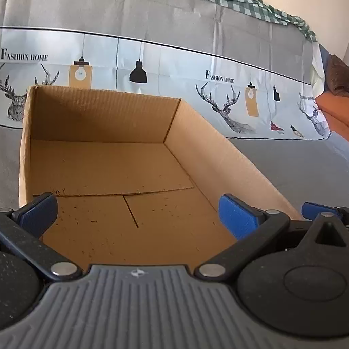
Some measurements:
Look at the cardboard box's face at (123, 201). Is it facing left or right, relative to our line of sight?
Right
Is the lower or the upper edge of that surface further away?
Upper
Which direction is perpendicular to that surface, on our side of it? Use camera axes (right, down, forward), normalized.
[0.33, -0.74, -0.58]
